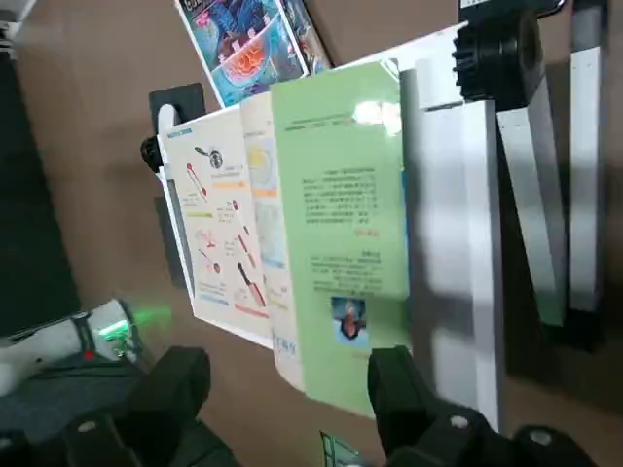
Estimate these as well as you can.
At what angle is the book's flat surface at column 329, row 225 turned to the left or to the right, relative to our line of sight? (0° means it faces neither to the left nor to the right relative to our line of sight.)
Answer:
left by 28°
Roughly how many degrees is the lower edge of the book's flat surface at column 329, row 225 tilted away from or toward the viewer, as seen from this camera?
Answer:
away by 13°
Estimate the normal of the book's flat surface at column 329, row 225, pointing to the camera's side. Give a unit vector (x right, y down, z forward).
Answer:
x=-0.50, y=0.22, z=-0.84
